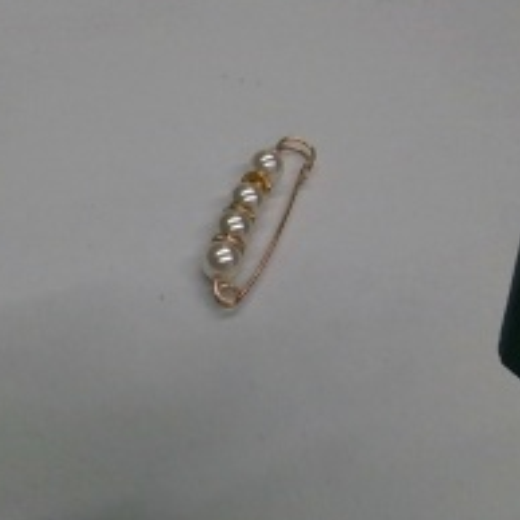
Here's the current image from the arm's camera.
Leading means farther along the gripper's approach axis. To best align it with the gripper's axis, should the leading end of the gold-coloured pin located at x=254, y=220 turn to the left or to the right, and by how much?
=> Turn it to the left by 27 degrees.
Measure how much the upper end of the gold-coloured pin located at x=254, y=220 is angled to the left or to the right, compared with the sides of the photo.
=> To the right by 26 degrees.
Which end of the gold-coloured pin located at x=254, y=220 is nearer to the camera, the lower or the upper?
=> The lower end.
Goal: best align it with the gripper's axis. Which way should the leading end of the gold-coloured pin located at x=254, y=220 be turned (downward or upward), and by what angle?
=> Turn it downward by 31 degrees.
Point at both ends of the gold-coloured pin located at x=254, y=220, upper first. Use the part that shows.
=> x=296, y=136 and x=214, y=302
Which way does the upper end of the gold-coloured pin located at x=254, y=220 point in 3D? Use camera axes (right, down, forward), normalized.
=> [0.32, -0.70, 0.63]
